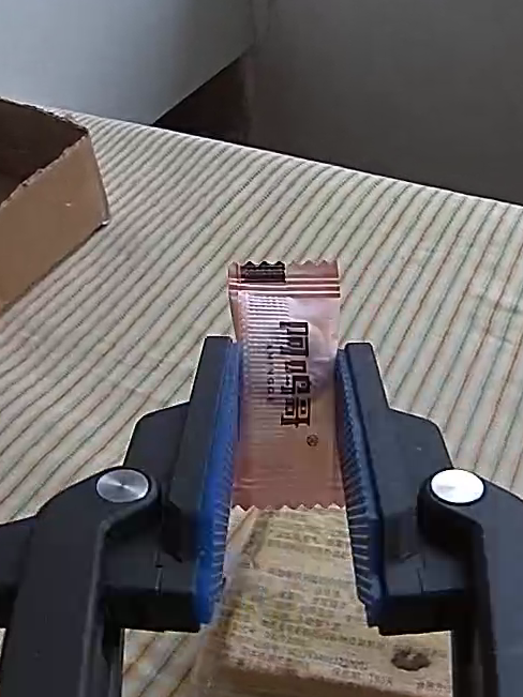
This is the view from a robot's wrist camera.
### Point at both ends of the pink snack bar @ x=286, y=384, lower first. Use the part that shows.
x=287, y=507 and x=285, y=260

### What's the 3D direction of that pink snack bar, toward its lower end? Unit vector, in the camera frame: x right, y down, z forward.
x=0.00, y=1.00, z=-0.07

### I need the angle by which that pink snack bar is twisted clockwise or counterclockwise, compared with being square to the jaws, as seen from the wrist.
1 deg counterclockwise.

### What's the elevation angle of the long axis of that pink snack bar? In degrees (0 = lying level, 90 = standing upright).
36 deg.

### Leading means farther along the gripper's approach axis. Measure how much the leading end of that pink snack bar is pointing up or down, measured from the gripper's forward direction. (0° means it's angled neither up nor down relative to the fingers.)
58 deg up.

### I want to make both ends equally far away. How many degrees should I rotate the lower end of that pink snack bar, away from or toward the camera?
Turn it 1 deg away from the camera.

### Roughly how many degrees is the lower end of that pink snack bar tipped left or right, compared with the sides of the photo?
1 deg right.

